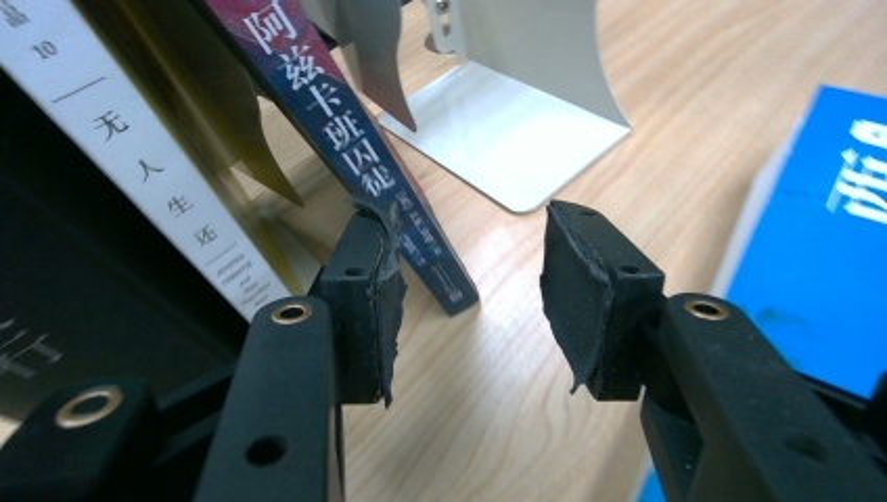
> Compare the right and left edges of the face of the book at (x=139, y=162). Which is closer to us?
the left edge
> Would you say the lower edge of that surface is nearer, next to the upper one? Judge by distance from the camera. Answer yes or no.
no
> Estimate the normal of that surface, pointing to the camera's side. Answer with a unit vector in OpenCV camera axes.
[0.71, 0.47, -0.52]
